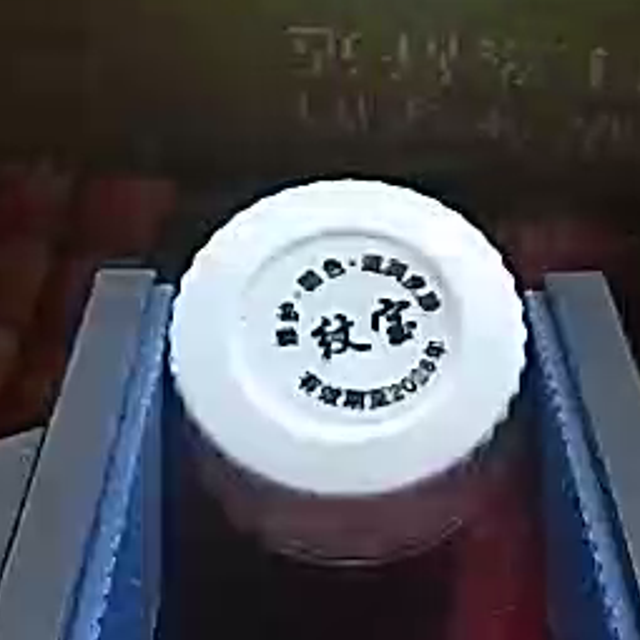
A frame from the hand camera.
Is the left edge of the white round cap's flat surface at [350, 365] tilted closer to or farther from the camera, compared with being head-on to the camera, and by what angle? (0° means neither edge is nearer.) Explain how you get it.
Normal (right, down, forward): x=-0.05, y=-0.46, z=-0.89
Result: 2 degrees farther from the camera.
